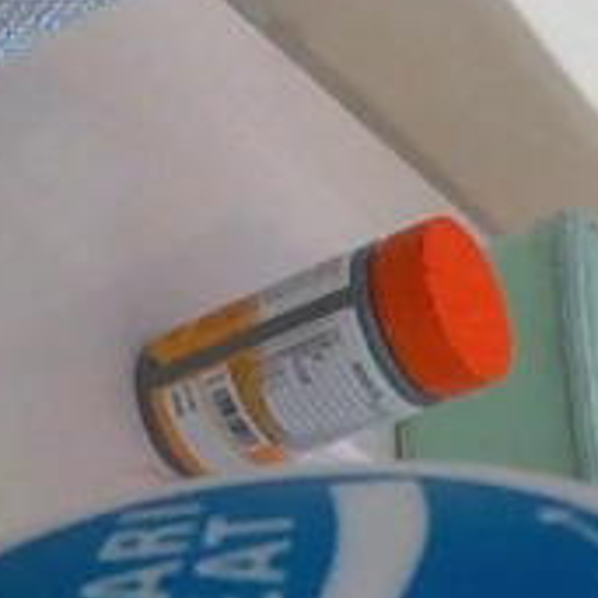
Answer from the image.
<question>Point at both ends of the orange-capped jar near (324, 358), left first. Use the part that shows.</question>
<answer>(148, 429) and (501, 287)</answer>
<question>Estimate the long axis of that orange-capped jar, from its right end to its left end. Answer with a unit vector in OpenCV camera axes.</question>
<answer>(-0.82, 0.35, 0.44)</answer>
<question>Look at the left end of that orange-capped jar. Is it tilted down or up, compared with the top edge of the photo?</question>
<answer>Down.</answer>
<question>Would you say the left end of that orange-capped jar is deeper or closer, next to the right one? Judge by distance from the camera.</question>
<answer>Deeper.</answer>
